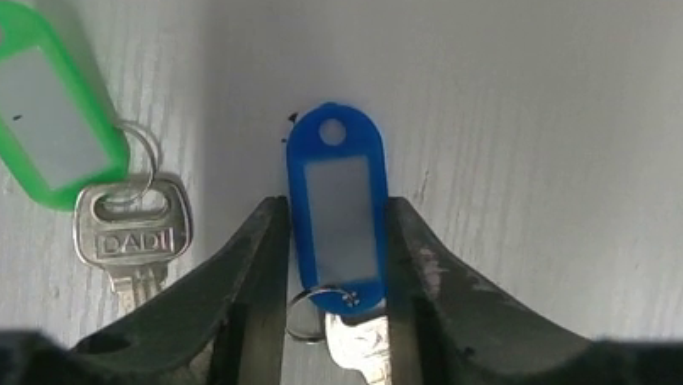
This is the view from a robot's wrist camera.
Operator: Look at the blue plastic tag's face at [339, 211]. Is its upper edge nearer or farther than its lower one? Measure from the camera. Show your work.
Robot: Normal (right, down, forward): x=0.11, y=0.23, z=-0.97
Result: Nearer.
